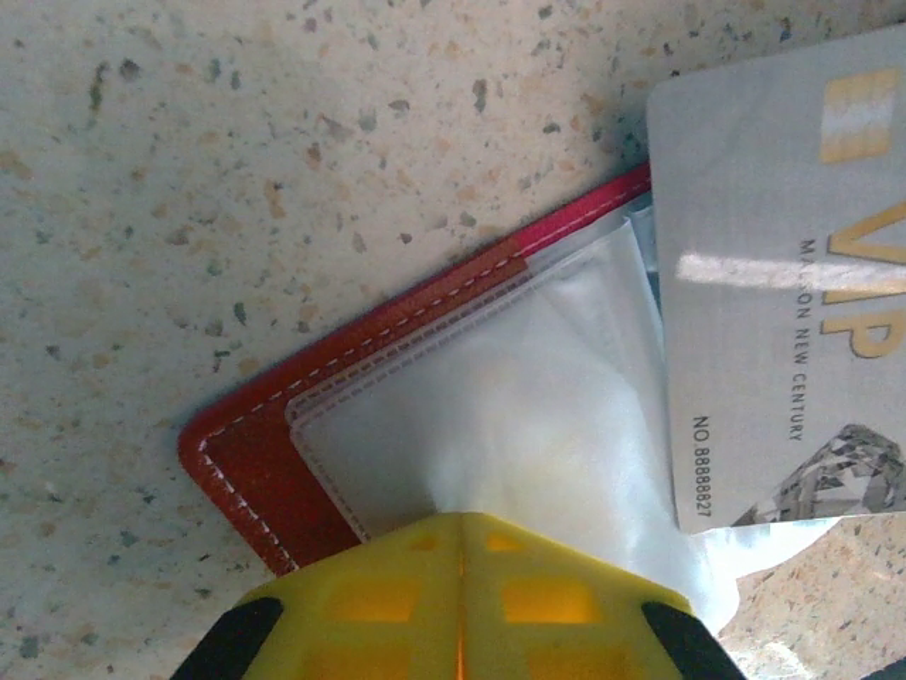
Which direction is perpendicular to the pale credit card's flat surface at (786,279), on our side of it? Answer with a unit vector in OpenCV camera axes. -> (-0.09, 0.45, -0.89)
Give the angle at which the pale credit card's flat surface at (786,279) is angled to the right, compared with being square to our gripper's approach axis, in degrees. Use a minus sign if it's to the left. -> -4
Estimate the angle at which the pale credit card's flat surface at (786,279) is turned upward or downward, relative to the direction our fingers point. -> 0 deg
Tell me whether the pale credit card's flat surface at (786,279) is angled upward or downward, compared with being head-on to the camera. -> down
